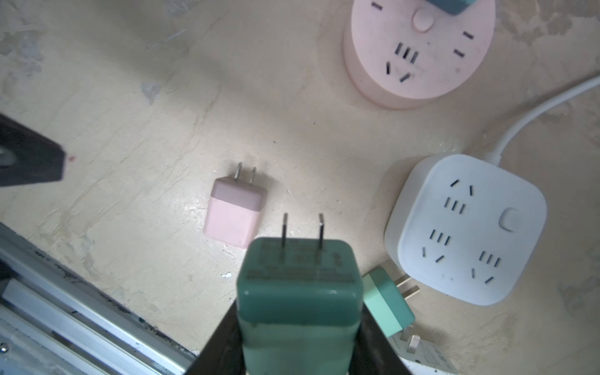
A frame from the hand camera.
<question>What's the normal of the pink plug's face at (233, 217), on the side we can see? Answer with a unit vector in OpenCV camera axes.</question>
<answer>(-0.02, 0.15, -0.99)</answer>
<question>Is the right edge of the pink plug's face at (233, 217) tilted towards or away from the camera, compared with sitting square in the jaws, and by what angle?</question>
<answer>Towards the camera by 2 degrees</answer>
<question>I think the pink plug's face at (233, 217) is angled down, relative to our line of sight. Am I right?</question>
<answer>Yes</answer>
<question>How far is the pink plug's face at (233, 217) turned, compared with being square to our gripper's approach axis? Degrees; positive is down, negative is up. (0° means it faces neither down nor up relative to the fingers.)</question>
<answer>-19</answer>
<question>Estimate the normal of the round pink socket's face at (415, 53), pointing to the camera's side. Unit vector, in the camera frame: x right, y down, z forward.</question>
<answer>(-0.02, 0.10, -0.99)</answer>
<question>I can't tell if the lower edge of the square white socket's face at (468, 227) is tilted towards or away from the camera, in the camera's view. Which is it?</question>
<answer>Away from the camera</answer>
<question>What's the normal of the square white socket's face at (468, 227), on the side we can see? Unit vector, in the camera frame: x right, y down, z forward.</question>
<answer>(-0.01, 0.09, -1.00)</answer>
